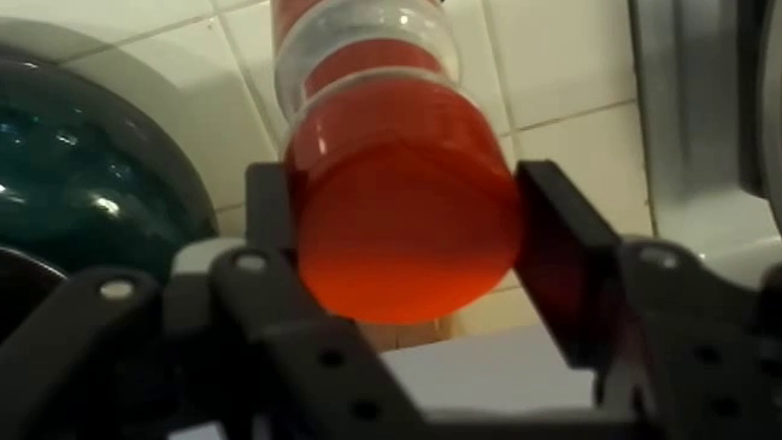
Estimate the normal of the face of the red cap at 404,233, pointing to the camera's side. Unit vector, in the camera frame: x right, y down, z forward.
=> [0.13, 0.55, -0.82]
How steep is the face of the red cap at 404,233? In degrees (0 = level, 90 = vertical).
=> 11°
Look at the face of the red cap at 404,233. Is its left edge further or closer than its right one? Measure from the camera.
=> Closer
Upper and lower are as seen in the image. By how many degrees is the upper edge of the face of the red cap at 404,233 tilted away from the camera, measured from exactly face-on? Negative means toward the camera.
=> -35
